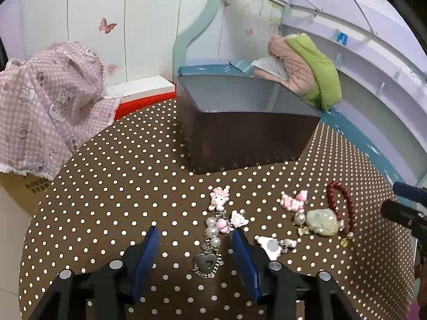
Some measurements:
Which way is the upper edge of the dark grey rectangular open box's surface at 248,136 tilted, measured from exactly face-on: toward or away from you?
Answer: Toward me
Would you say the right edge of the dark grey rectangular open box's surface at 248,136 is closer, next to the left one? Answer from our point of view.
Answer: No
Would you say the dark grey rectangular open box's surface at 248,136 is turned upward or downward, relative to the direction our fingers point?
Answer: Downward
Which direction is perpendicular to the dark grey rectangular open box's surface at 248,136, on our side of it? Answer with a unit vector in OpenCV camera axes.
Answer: [0.31, 0.69, -0.65]
